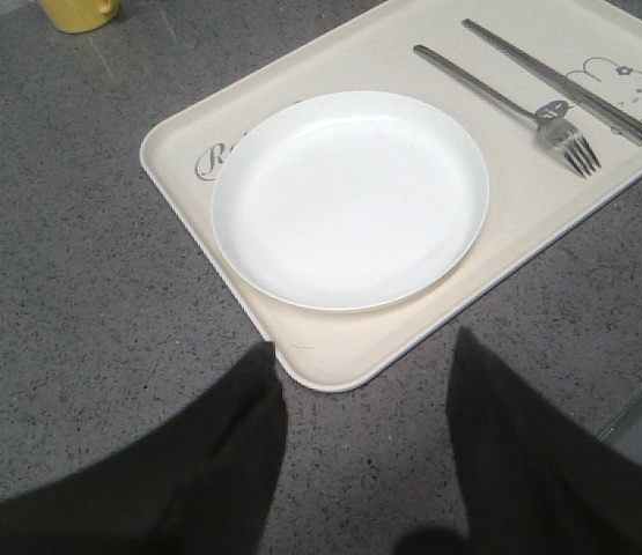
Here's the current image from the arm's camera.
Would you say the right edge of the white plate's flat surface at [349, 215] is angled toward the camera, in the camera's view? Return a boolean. true
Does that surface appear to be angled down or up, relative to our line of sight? up
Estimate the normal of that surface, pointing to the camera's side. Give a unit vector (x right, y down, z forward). x=-0.18, y=-0.51, z=-0.84
